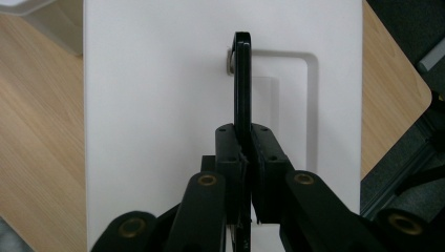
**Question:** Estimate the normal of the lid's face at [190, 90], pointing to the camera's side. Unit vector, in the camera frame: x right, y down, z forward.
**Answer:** x=0.16, y=0.10, z=-0.98

